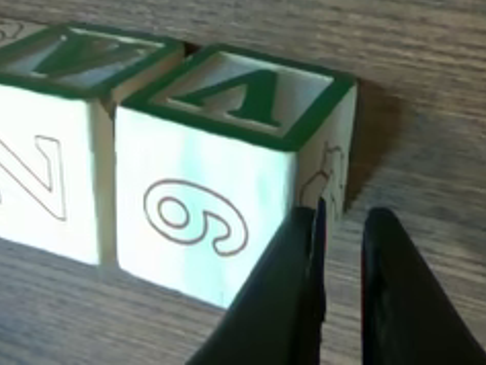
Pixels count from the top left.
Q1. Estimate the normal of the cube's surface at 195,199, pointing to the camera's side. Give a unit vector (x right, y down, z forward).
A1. [-0.44, 0.46, -0.77]

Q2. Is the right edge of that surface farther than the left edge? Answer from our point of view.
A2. No.

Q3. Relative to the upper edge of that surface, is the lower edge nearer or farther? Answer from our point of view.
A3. Farther.

